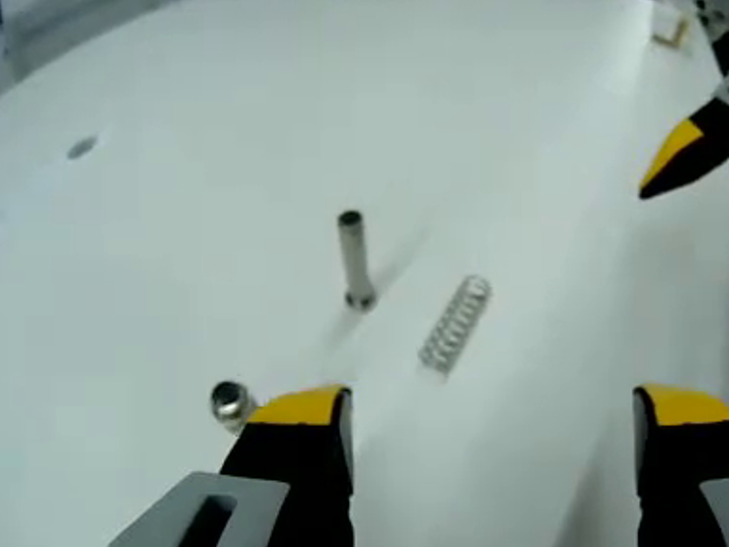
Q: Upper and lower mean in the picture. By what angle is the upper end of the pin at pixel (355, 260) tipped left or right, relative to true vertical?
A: 0°
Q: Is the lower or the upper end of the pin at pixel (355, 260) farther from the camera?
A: lower
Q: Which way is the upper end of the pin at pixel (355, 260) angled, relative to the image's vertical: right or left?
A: left
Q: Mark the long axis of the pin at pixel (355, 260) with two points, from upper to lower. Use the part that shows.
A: (348, 209) and (363, 311)
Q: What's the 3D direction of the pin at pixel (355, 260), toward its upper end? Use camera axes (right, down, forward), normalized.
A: (-0.08, -0.62, -0.78)
